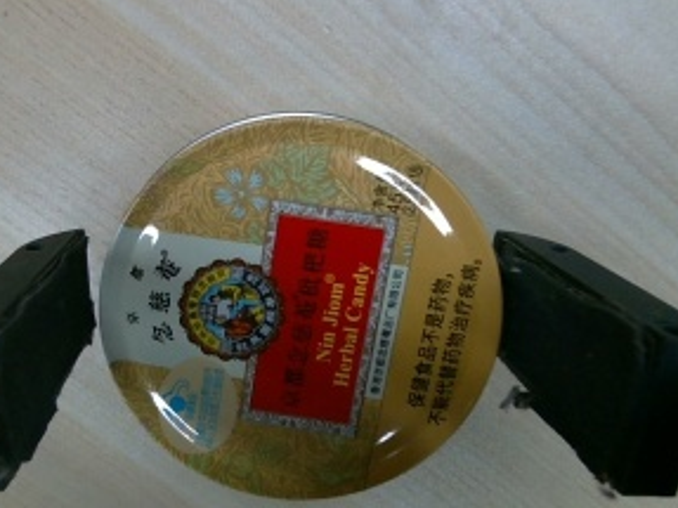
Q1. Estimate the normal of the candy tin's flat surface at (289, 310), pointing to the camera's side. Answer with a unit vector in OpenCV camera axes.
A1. (0.13, 0.22, -0.97)

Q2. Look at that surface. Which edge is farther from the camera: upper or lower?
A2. The lower edge

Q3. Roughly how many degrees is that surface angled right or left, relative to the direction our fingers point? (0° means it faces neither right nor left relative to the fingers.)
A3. Left by 4°

